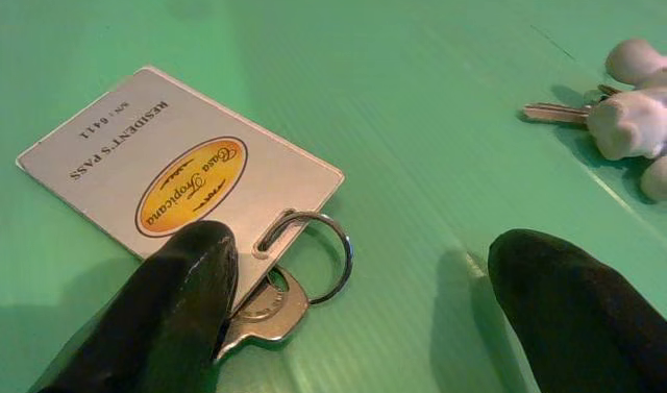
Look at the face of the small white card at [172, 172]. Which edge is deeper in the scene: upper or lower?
upper

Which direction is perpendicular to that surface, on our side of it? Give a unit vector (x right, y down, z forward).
x=0.03, y=-0.57, z=-0.82

